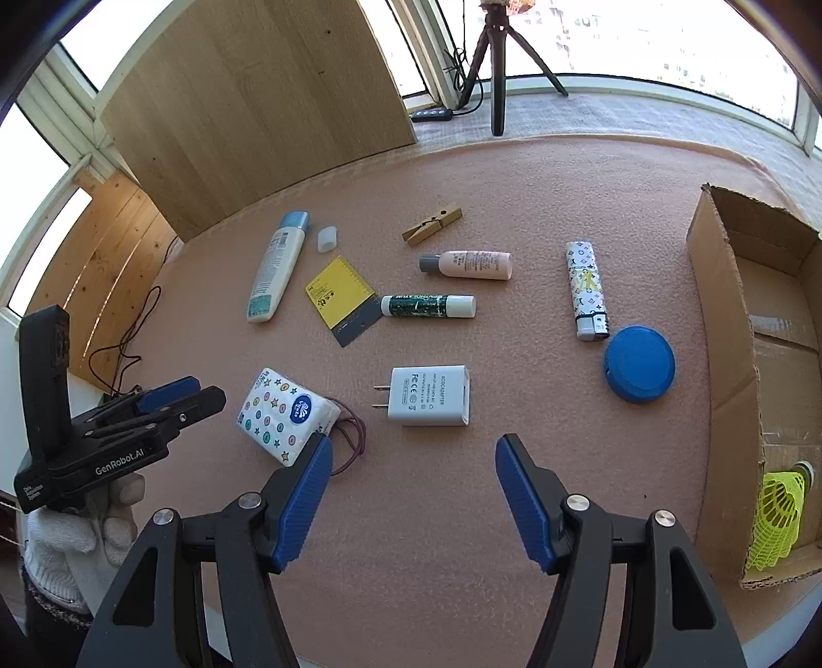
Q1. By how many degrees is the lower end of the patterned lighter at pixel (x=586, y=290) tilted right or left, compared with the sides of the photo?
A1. 10 degrees right.

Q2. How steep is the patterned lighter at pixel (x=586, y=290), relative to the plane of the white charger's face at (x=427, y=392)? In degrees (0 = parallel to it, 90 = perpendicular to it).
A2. 0 degrees.

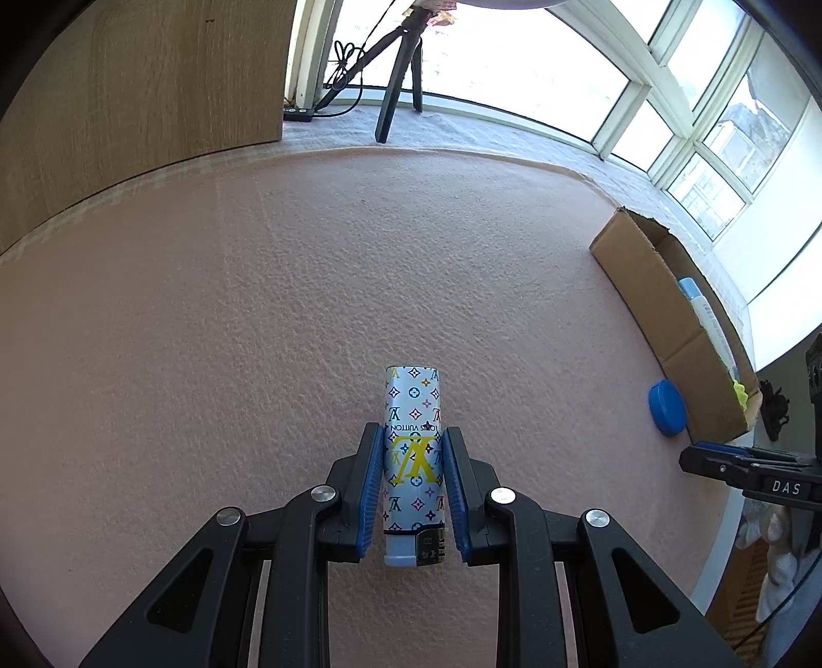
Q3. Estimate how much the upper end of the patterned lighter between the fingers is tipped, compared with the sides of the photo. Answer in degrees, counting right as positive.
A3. 0

